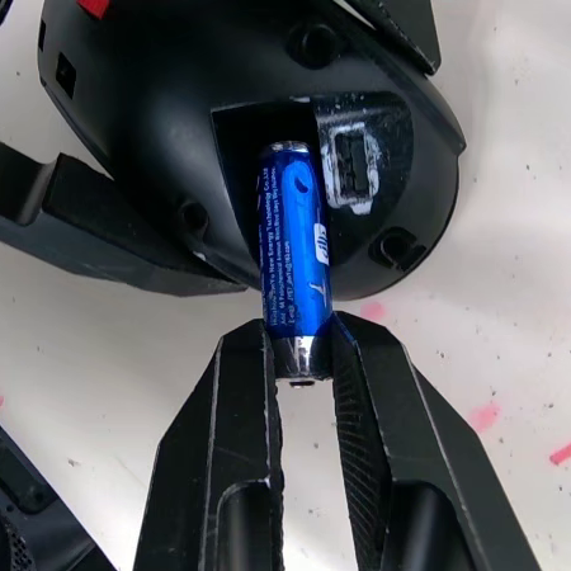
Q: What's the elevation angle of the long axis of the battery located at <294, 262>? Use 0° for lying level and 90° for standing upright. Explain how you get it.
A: Ends: upper <287, 141>; lower <301, 380>
Axis, lower to upper (right, down, forward): (-0.06, -0.98, 0.17)
Up: (-0.26, 0.18, -0.95)
Result: 19 degrees
